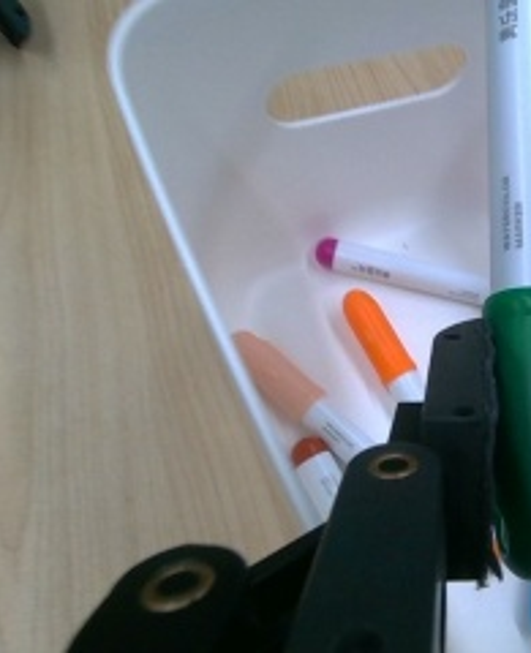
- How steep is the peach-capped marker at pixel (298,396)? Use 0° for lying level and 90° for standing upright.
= 10°.
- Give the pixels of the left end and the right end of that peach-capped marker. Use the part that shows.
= (233,334) and (361,455)
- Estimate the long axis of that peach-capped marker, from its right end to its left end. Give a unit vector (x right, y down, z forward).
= [-0.69, -0.70, 0.18]
